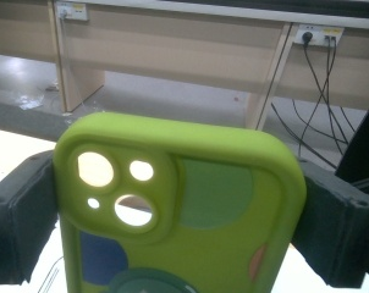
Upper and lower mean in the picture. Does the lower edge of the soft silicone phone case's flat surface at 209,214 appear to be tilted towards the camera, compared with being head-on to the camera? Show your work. Normal (right, down, forward): (-0.02, 0.30, -0.95)
Result: nope
